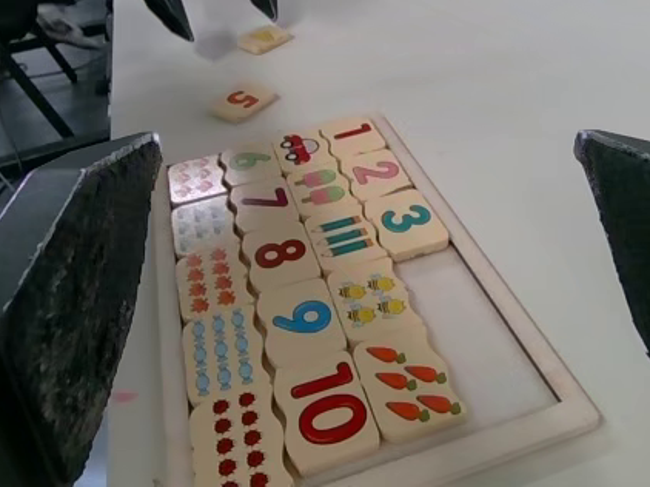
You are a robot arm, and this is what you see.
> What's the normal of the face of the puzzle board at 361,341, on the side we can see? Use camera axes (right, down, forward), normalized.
(-0.07, -0.72, -0.70)
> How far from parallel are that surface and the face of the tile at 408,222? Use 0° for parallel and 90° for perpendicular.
2 degrees
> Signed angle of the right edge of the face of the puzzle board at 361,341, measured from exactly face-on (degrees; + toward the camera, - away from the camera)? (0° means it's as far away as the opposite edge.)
2
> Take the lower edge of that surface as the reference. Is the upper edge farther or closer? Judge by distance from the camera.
Farther
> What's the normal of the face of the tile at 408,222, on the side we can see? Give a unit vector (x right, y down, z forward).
(-0.11, -0.71, -0.69)
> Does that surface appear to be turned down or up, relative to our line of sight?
Up
